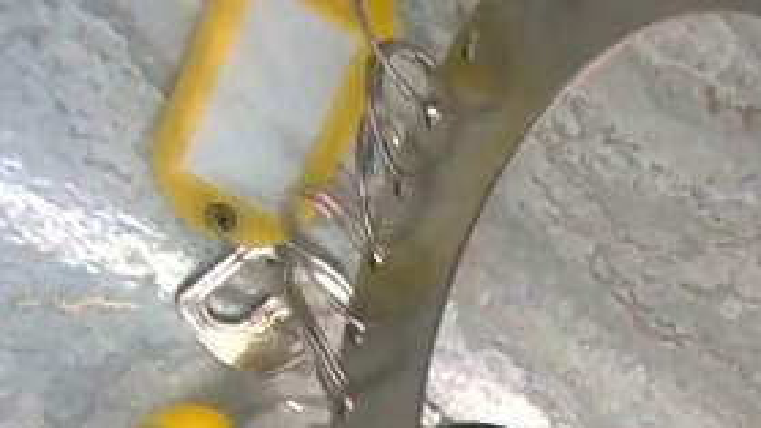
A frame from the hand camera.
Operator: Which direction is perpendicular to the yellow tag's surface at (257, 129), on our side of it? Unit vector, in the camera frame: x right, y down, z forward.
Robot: x=0.16, y=0.39, z=-0.91
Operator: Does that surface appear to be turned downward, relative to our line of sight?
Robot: yes
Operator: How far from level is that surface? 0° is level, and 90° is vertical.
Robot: 1°
